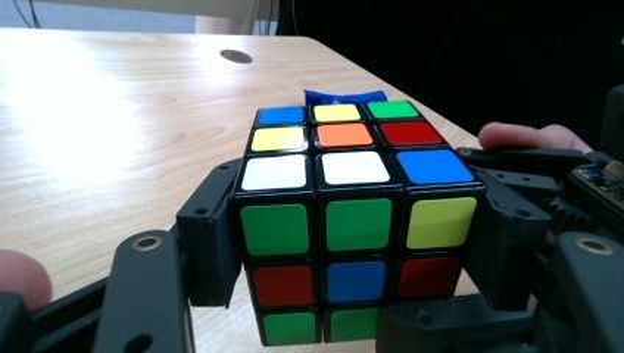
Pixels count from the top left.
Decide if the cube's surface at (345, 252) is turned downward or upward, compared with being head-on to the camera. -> downward
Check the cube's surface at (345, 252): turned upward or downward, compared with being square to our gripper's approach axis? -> downward
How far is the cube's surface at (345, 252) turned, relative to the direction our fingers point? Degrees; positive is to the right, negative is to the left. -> 1
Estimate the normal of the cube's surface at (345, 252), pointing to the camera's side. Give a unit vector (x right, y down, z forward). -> x=0.02, y=0.47, z=-0.88
